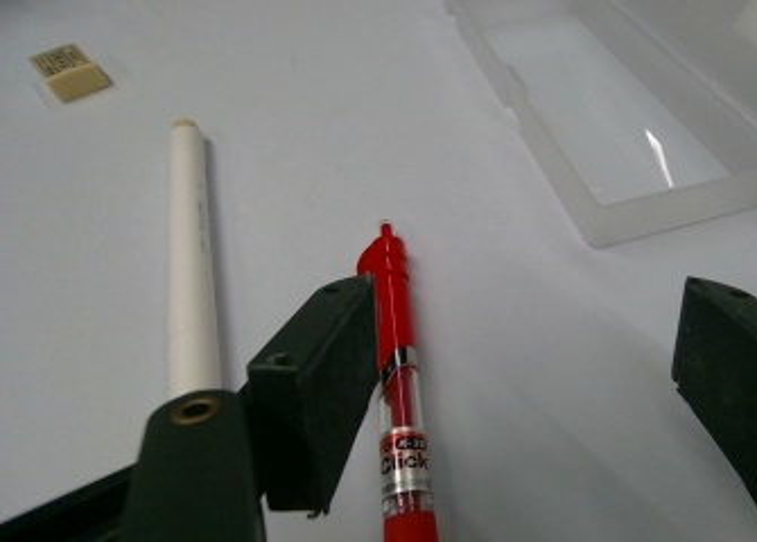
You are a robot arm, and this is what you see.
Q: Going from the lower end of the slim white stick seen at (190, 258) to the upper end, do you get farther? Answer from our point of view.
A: yes
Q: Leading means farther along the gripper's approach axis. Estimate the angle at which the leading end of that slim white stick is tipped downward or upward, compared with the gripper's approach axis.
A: upward by 31°
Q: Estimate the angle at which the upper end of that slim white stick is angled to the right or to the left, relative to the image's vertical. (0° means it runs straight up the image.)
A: to the left by 2°
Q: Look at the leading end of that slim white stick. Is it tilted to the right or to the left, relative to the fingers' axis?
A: to the left
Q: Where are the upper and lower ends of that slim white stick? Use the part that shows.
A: (185, 120) and (196, 393)
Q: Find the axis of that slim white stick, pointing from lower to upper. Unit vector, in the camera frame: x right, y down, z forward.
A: x=-0.25, y=-0.70, z=0.66
